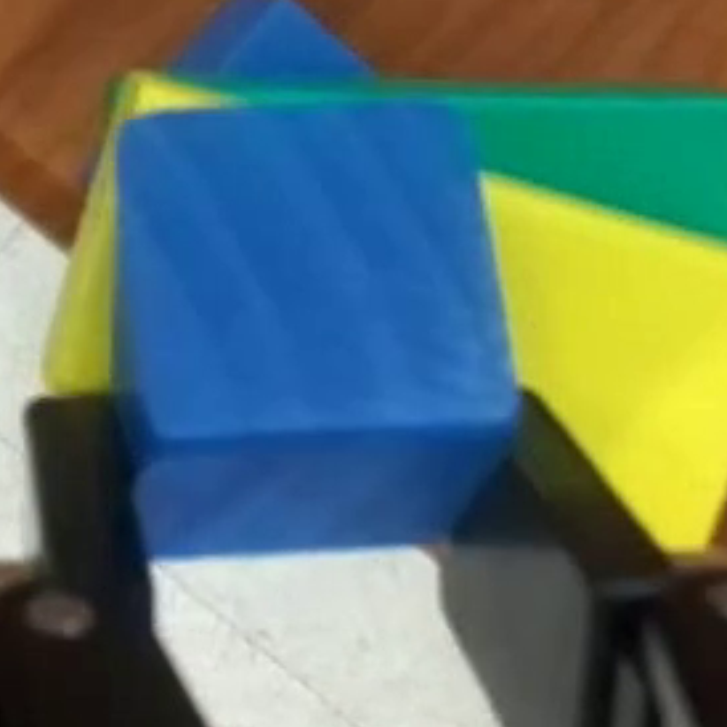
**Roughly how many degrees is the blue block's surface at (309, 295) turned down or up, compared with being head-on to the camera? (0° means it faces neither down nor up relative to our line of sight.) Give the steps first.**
Normal (right, down, forward): (0.08, -0.41, -0.91)
Result: up by 26 degrees

